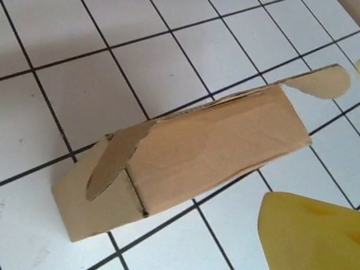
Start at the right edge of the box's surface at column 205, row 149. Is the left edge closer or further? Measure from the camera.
Closer

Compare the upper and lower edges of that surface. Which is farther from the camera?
Upper

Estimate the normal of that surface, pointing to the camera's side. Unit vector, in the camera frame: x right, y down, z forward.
(0.51, -0.29, -0.81)

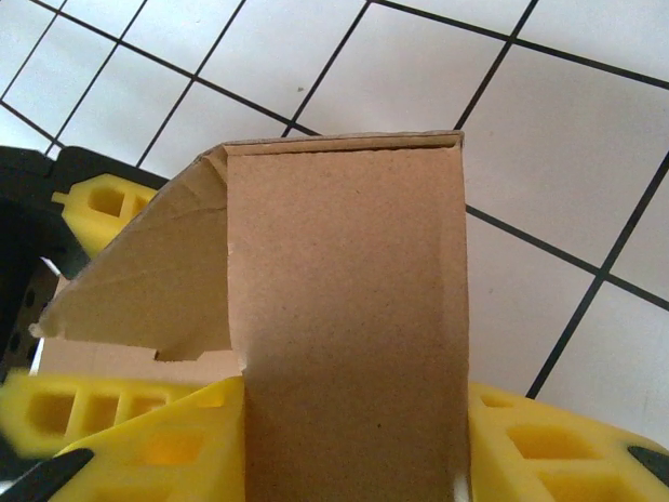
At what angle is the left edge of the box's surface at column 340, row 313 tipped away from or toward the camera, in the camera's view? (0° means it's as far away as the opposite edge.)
6° away

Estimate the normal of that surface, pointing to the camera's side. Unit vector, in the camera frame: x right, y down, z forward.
(-0.13, -0.10, -0.99)

